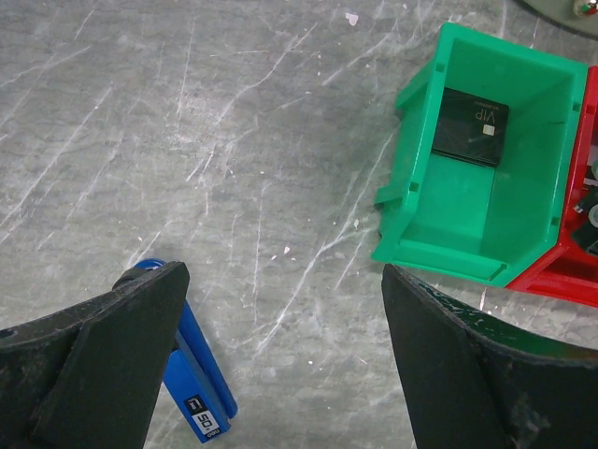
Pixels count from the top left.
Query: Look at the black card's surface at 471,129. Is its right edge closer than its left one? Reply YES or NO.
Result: NO
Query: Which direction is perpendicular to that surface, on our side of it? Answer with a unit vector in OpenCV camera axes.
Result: [0.09, 0.01, -1.00]
